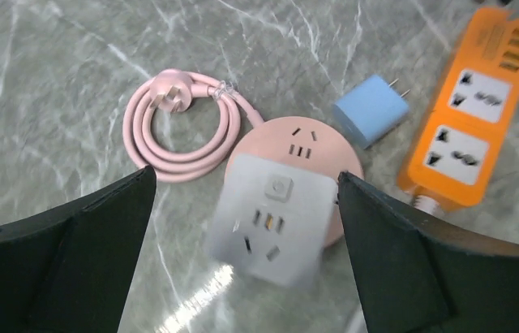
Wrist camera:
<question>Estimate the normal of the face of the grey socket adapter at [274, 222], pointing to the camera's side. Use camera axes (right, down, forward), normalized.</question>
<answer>(-0.14, -0.23, -0.96)</answer>
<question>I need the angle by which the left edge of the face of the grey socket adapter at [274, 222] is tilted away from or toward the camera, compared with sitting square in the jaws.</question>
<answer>Away from the camera by 8°.</answer>
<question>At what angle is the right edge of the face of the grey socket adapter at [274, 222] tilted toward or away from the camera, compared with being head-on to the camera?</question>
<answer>Toward the camera by 6°.</answer>
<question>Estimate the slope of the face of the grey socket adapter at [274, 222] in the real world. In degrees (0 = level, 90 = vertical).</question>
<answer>1°.</answer>
